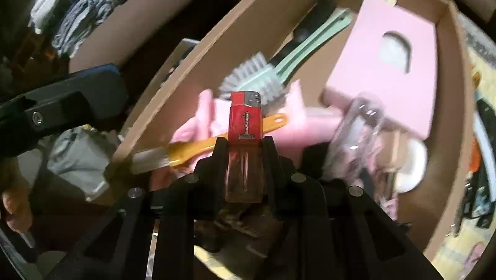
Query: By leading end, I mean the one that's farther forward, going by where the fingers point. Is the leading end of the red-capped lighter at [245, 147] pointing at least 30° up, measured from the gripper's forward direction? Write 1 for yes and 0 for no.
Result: 1
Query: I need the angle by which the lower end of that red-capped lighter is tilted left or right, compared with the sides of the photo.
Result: Left by 1°.
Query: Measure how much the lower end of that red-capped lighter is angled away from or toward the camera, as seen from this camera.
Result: Toward by 15°.
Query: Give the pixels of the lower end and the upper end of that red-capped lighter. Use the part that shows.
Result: [244, 202] and [245, 91]
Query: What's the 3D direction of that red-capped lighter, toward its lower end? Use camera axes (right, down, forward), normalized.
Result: x=0.00, y=0.96, z=-0.28
